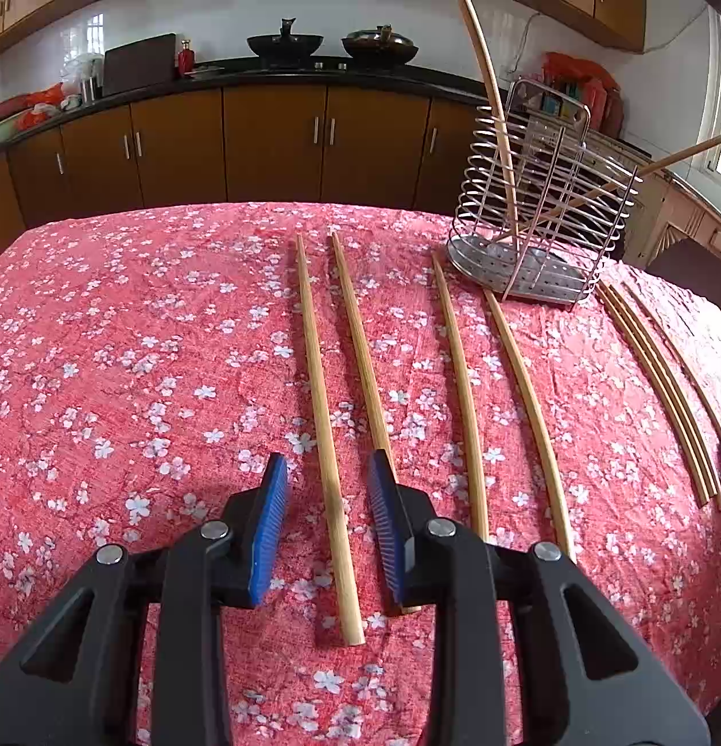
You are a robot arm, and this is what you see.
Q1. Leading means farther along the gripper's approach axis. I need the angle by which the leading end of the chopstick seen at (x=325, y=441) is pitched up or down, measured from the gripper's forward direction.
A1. 34 deg up

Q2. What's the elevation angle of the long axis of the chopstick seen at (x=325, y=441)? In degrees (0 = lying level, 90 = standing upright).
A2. 0 deg

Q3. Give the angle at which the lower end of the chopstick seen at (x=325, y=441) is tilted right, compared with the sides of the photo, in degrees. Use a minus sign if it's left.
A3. 8

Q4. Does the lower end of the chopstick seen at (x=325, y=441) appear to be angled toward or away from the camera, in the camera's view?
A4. toward the camera

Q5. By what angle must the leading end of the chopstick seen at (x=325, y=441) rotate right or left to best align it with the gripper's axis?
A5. turn it 8 deg right

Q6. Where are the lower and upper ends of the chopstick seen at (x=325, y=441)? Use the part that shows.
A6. (x=355, y=645) and (x=298, y=234)

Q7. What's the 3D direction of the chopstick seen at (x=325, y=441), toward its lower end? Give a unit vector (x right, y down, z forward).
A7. [0.18, 0.75, -0.64]

